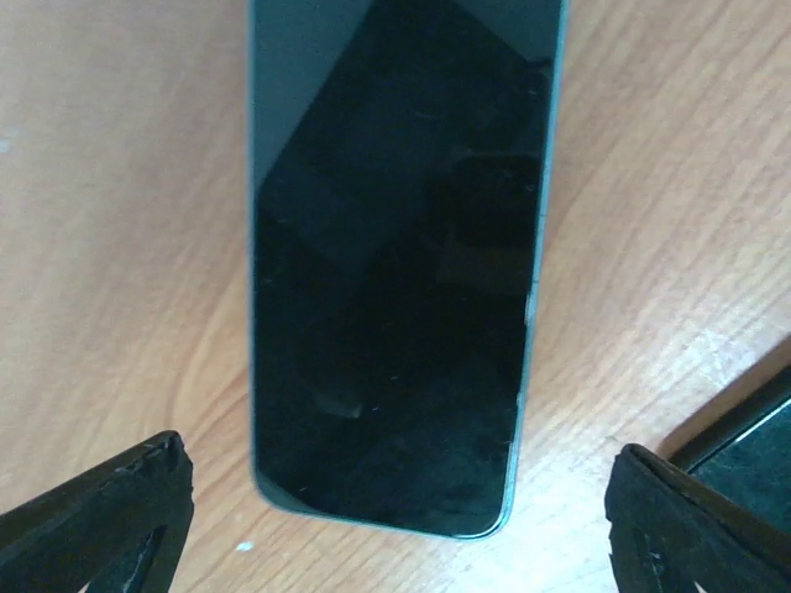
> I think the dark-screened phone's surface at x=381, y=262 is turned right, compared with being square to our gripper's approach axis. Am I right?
no
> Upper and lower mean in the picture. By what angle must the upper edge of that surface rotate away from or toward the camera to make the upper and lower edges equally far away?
turn it 6 deg away from the camera
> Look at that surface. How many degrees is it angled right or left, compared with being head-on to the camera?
11 deg left
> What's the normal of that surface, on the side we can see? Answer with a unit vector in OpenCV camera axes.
(-0.16, 0.18, -0.97)
